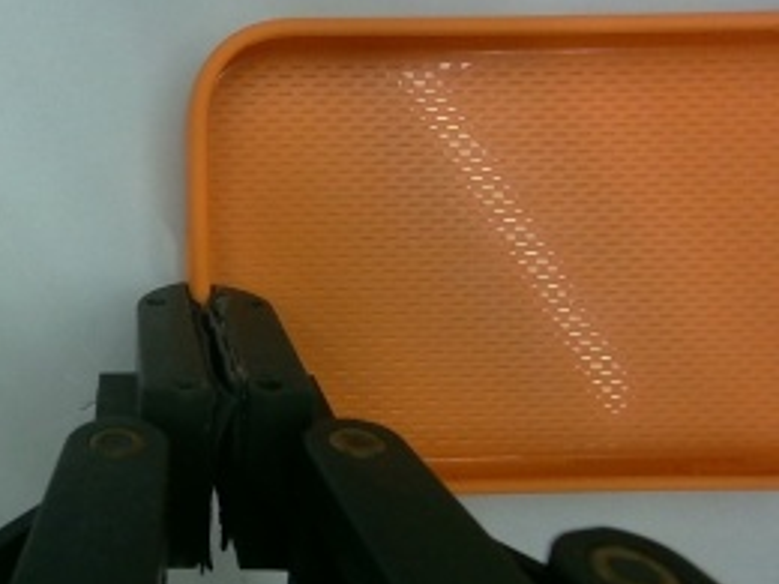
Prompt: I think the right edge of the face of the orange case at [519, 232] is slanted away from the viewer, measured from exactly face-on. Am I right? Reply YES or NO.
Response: YES

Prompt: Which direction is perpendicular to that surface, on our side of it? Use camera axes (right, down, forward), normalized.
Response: (0.36, 0.13, -0.92)

